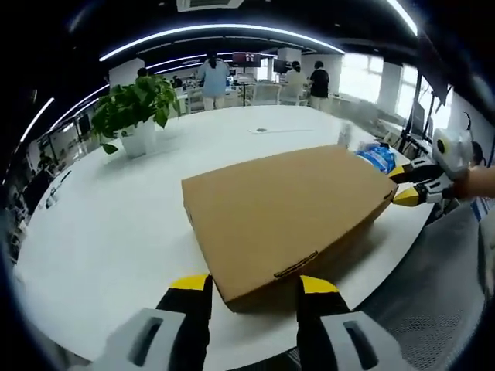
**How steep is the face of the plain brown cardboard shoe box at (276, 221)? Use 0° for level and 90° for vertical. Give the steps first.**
Normal (right, down, forward): [-0.03, -0.78, -0.62]
Up: [-0.03, -0.79, -0.61]
Result: 1 degree.

